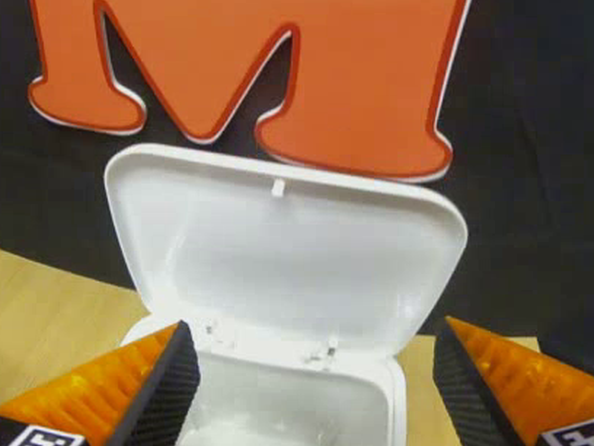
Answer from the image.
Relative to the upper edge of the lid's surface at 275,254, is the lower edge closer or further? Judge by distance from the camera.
further

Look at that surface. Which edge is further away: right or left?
left

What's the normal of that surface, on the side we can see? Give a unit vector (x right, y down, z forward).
x=-0.19, y=0.74, z=-0.65

